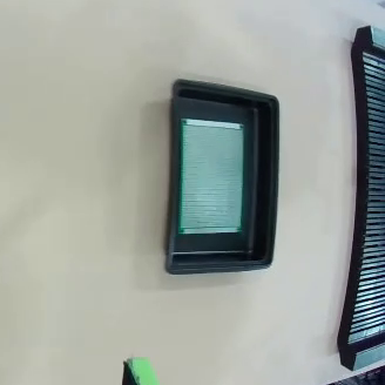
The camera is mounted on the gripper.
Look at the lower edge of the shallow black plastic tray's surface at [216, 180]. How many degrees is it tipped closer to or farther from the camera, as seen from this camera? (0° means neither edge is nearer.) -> 3° farther
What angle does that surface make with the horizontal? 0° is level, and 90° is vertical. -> 0°
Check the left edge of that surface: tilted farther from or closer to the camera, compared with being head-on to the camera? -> closer
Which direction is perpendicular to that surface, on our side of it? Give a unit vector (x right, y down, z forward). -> x=0.50, y=0.07, z=-0.86
